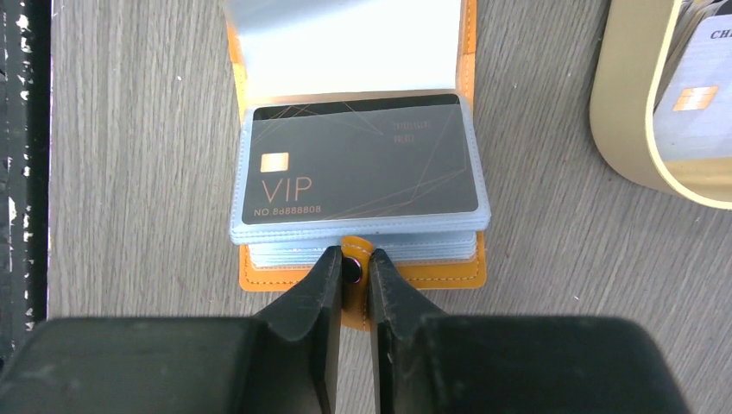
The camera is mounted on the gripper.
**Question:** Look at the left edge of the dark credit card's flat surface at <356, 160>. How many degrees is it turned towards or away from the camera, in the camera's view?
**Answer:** 7 degrees away from the camera.

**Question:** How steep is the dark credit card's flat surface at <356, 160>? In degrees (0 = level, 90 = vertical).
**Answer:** 41 degrees.

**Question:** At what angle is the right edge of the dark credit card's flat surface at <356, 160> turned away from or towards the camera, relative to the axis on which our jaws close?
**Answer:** 5 degrees towards the camera.

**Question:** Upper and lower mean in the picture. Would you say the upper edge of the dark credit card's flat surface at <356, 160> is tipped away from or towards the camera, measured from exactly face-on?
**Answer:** Away from the camera.

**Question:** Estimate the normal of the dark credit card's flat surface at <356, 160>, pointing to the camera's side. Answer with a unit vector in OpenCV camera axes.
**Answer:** [-0.08, -0.45, -0.89]

